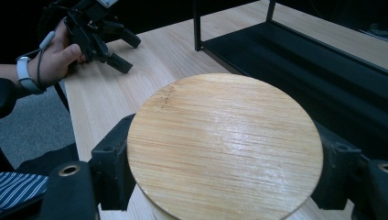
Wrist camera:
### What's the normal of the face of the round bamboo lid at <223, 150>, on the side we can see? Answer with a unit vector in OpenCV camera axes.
x=-0.05, y=-0.68, z=-0.73

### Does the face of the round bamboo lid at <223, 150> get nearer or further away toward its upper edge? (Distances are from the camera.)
Further away.

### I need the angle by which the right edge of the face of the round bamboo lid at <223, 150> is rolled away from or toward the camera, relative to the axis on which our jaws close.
Toward by 4°.

